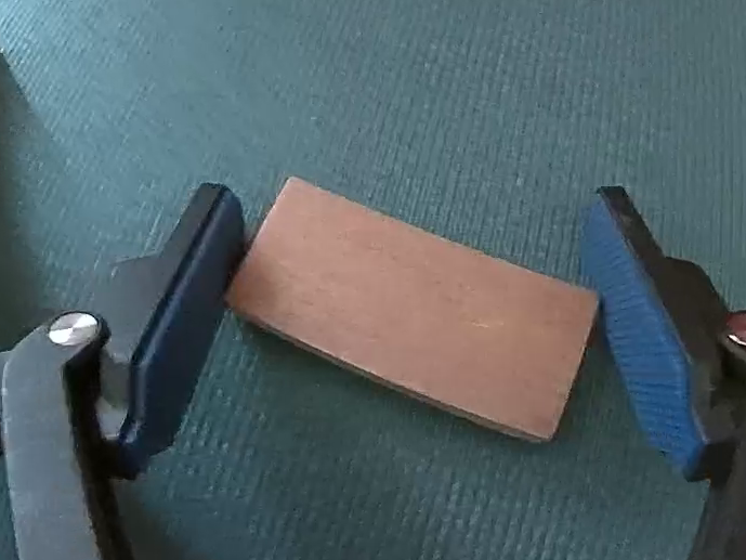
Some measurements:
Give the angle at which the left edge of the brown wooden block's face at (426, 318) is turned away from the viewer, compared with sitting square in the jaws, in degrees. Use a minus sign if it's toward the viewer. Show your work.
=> Normal (right, down, forward): x=-0.05, y=-0.27, z=-0.96
Line between the fingertips: x=1.00, y=0.01, z=-0.05
Result: 0
